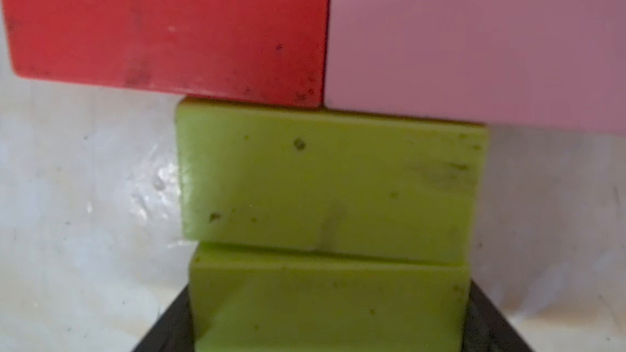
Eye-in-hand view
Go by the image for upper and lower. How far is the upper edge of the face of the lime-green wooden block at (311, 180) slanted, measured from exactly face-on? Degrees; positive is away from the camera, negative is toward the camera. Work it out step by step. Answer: Normal (right, down, forward): (-0.07, 0.47, -0.88)
Result: -29
